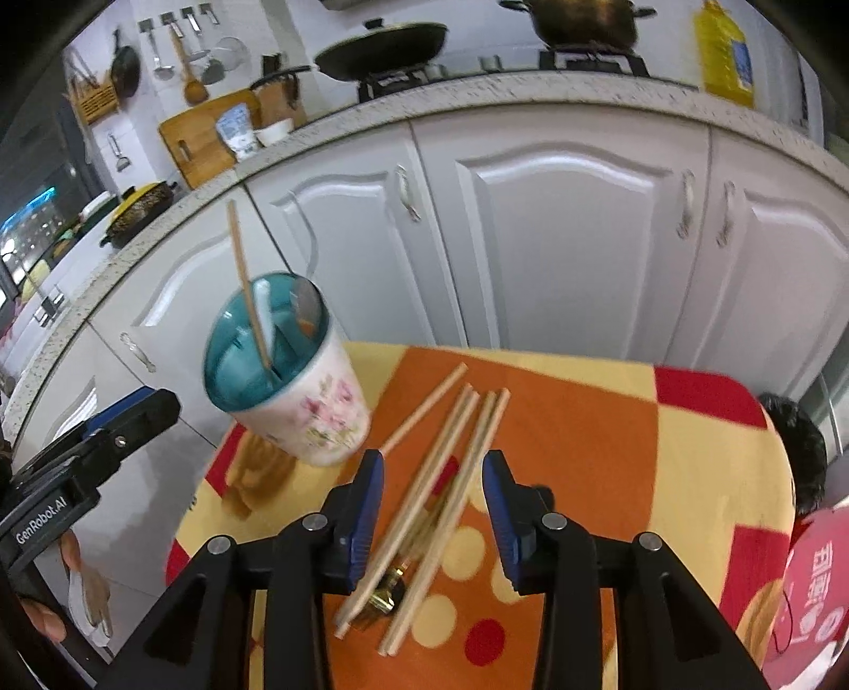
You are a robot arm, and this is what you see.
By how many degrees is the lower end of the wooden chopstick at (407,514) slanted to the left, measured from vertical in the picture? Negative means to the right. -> 29
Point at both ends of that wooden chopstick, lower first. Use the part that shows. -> (336,636) and (473,387)
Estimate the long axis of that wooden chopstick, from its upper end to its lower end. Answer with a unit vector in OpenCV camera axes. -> [-0.45, 0.70, -0.56]
